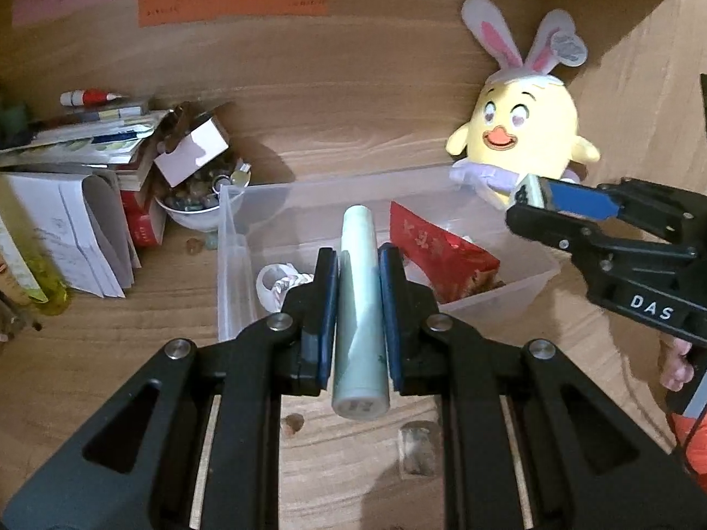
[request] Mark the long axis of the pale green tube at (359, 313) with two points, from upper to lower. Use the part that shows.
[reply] (359, 205) and (360, 419)
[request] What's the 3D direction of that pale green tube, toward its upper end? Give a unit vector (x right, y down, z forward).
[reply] (0.01, -0.70, 0.71)
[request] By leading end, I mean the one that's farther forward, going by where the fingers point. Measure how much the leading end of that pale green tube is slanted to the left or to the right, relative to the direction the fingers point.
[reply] 0°.
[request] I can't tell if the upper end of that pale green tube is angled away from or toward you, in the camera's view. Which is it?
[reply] Away from me.
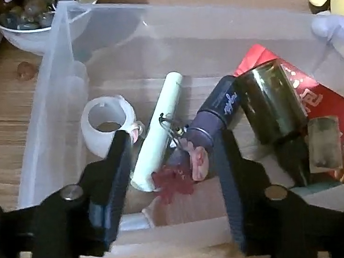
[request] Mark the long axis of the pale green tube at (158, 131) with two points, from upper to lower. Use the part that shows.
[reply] (177, 72) and (138, 190)
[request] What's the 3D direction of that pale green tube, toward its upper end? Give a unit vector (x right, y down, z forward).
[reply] (0.21, -0.75, 0.63)
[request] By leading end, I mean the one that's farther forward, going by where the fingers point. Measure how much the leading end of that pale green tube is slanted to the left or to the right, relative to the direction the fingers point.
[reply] To the right by 13°.
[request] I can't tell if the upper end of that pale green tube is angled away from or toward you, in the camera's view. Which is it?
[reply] Away from me.
